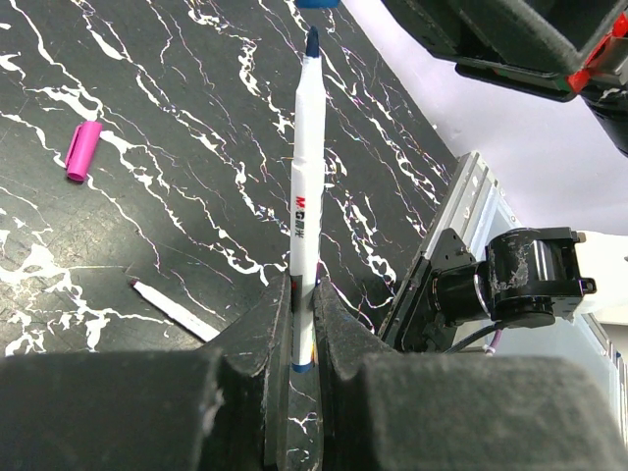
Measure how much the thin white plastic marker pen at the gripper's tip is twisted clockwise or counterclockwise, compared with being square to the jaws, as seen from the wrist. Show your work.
Ends: upper (315, 27); lower (299, 371)
Axis, lower to upper (right, down, forward): x=0.05, y=-0.84, z=-0.53
Fingers: x=0.00, y=-0.76, z=0.65
Result: 3 degrees clockwise
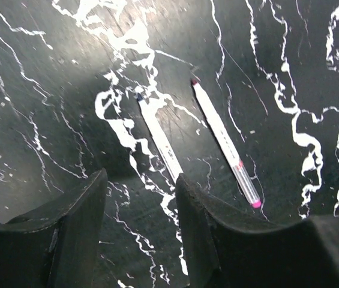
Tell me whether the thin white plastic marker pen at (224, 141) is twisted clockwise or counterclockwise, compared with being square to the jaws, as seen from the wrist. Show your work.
Ends: upper (193, 79); lower (257, 208)
Axis, lower to upper (right, down, forward): x=-0.47, y=-0.81, z=-0.34
Fingers: x=-0.06, y=-0.76, z=0.65
Result: counterclockwise
